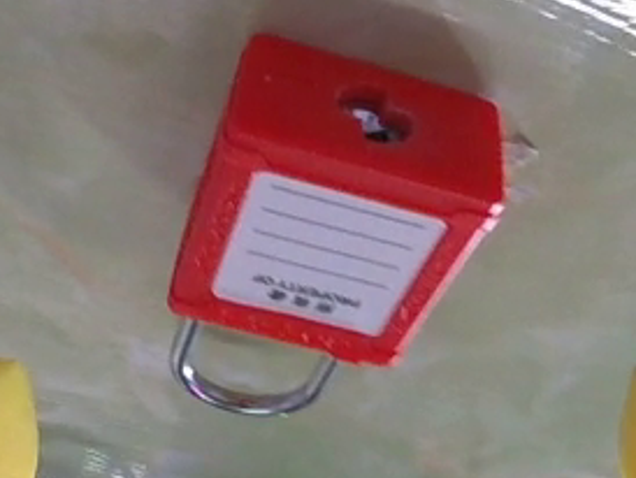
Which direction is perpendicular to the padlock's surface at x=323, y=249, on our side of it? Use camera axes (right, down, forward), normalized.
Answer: x=-0.08, y=0.78, z=-0.63
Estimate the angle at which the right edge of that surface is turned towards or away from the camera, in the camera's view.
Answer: towards by 7 degrees
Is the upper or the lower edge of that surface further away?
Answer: lower
